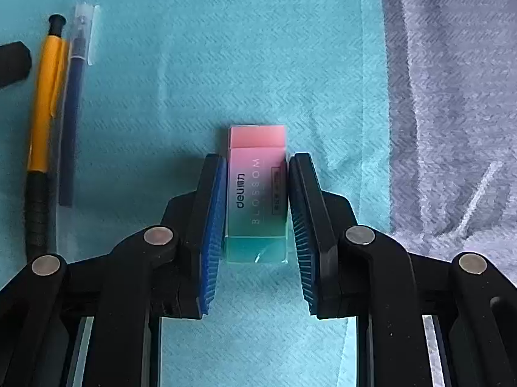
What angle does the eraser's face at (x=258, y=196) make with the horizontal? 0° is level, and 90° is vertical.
8°

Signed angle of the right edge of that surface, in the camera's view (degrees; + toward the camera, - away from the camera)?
-1

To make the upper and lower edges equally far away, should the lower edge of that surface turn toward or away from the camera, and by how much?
turn it 8° away from the camera

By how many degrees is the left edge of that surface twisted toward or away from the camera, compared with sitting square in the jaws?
0°

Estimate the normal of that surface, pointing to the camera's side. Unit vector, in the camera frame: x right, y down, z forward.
(0.01, -0.14, -0.99)

